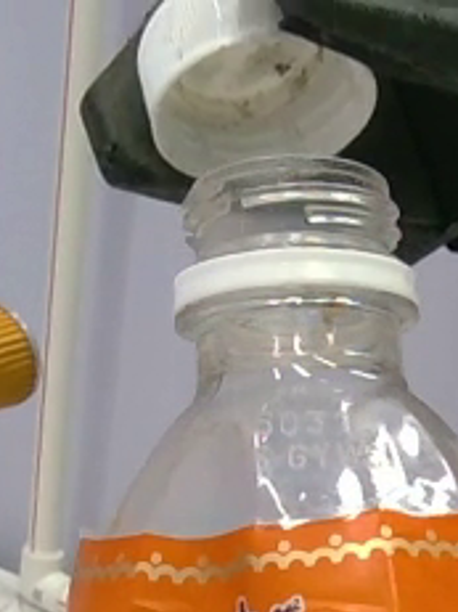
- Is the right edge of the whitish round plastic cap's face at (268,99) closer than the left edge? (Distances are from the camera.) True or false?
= false
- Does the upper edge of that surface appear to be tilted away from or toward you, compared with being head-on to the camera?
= toward me
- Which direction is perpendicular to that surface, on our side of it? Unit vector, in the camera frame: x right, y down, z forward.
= [0.26, 0.88, -0.41]
